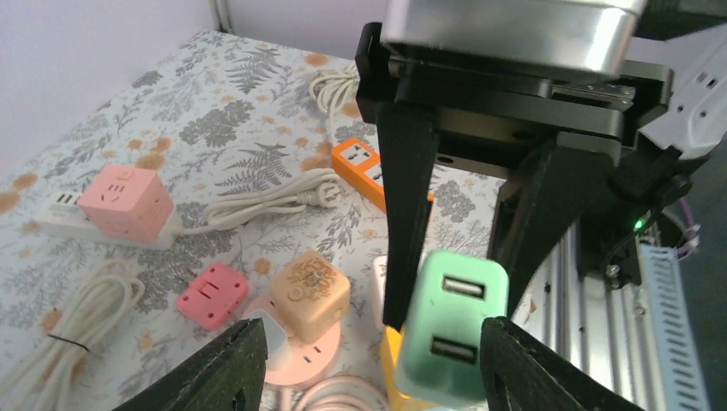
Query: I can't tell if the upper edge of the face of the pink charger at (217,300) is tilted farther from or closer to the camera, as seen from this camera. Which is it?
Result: farther from the camera
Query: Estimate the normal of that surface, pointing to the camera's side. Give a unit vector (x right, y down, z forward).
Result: (0.06, -0.61, -0.79)
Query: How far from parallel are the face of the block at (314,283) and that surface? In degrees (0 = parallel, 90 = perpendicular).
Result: 0°
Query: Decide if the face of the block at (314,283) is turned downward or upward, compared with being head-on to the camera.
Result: upward
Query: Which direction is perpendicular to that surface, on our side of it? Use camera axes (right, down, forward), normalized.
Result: (0.05, -0.61, -0.79)
